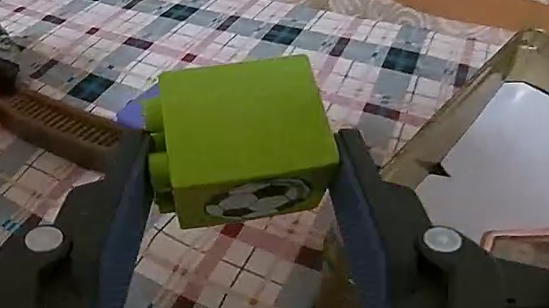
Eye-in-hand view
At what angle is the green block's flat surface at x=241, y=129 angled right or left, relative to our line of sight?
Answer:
right by 2°
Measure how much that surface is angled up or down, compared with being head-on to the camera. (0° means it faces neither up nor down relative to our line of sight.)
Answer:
up by 29°
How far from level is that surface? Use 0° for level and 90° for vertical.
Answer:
20°
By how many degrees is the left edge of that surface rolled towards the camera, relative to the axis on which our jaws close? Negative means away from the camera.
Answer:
1
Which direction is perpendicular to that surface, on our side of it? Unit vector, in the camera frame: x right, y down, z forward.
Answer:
x=0.08, y=-0.43, z=-0.90
